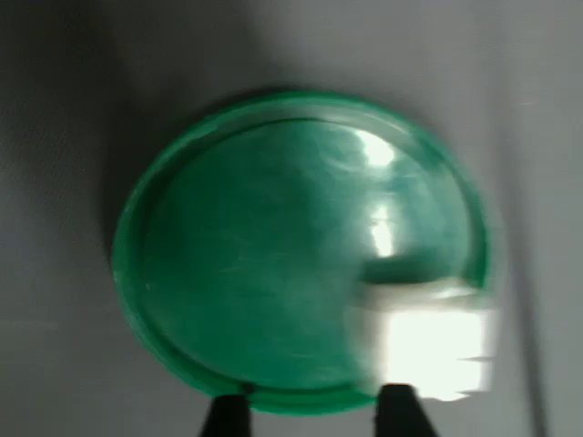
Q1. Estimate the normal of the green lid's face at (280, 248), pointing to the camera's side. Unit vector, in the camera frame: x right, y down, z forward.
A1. (0.04, 0.42, -0.91)

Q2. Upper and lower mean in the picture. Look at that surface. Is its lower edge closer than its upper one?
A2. no

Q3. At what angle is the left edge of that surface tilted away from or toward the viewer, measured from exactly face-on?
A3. toward the viewer by 1 degree

